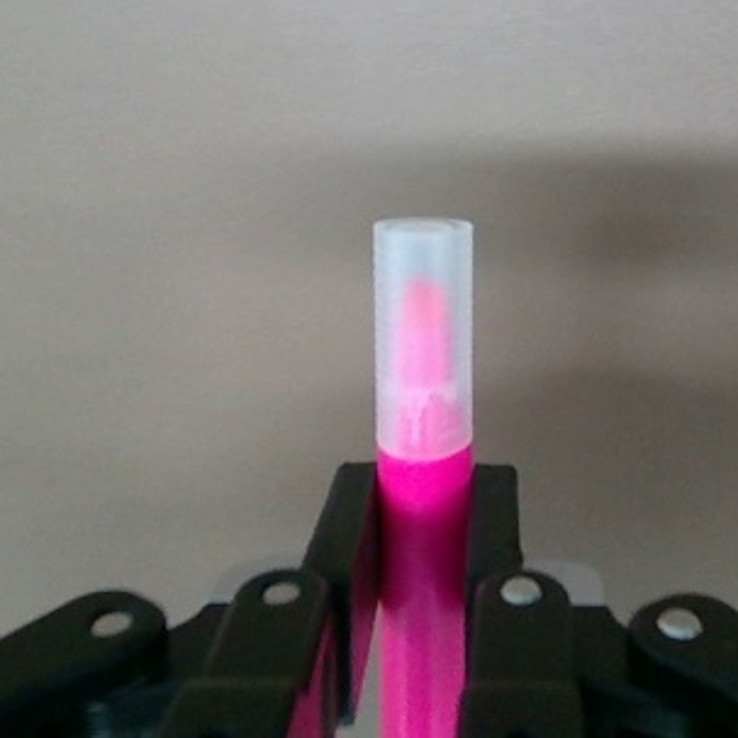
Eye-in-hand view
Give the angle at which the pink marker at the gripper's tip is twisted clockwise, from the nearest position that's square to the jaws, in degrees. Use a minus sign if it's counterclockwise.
2
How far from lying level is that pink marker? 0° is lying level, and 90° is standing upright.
6 deg
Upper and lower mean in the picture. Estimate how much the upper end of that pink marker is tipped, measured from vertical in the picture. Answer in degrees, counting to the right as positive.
0
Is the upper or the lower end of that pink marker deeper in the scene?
the lower end
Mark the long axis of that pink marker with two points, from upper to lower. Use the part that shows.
(426, 220) and (425, 737)
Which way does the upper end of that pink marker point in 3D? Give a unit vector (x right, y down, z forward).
(-0.01, -0.97, -0.26)
